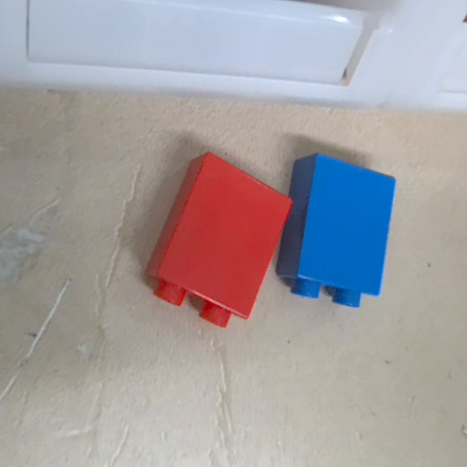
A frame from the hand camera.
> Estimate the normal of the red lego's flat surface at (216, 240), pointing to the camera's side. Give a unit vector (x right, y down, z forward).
(0.33, -0.05, -0.94)
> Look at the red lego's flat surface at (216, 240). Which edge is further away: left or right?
right
